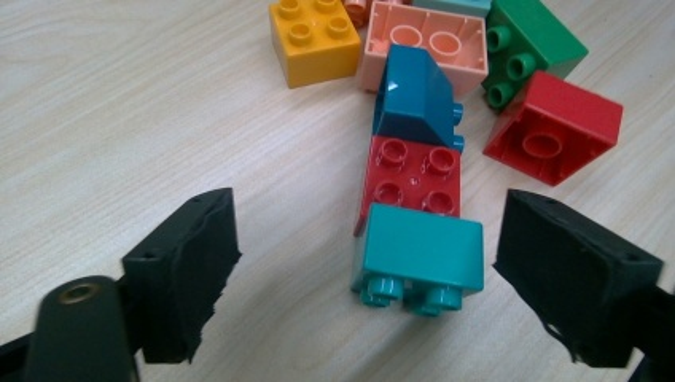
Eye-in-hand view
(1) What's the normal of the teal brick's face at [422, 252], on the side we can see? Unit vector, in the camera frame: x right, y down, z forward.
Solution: [0.07, -0.39, -0.92]
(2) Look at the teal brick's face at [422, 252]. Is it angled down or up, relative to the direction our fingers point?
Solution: Up.
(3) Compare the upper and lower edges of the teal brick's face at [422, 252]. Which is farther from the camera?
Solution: The upper edge.
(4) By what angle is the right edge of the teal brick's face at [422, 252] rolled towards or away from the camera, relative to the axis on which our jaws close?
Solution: 4° away from the camera.
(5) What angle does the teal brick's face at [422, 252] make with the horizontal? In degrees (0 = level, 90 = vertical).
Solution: 2°.
